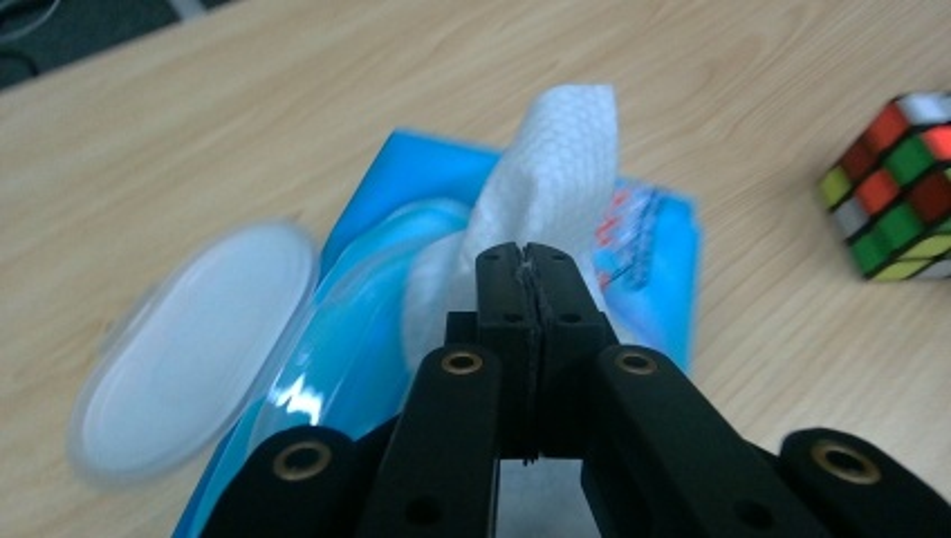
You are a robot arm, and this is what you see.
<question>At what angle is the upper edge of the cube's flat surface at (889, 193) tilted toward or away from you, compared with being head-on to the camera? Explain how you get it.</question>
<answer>Normal (right, down, forward): x=-1.00, y=0.06, z=-0.04
Result: 1° toward</answer>
